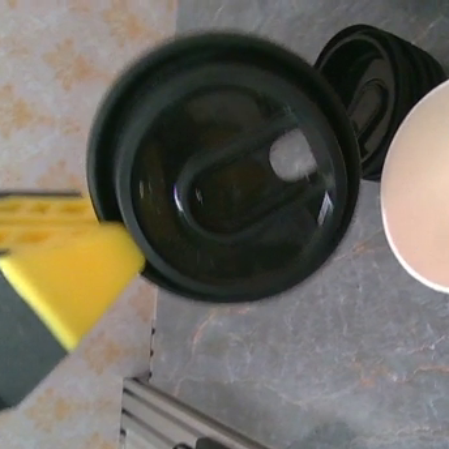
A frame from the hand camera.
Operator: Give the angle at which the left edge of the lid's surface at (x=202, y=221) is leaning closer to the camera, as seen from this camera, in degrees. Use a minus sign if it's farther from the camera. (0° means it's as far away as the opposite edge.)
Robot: -2
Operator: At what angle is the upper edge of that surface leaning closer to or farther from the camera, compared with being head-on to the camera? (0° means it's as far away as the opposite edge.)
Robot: closer to the camera by 12°
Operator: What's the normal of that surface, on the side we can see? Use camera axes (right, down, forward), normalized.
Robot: (0.00, 0.21, -0.98)
